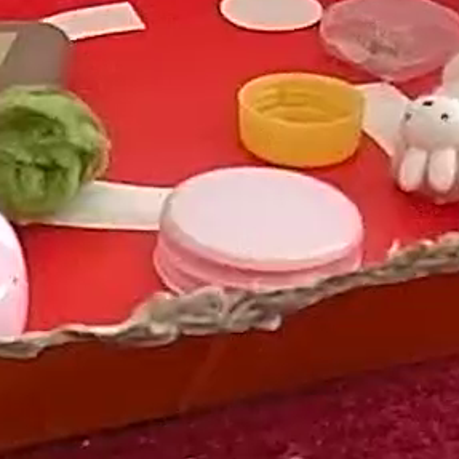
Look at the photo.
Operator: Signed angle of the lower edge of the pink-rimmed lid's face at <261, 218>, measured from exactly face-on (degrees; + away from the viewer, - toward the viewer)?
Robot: -59
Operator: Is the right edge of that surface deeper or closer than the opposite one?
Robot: deeper
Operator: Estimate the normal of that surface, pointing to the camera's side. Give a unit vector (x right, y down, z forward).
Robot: x=0.08, y=-0.85, z=-0.53
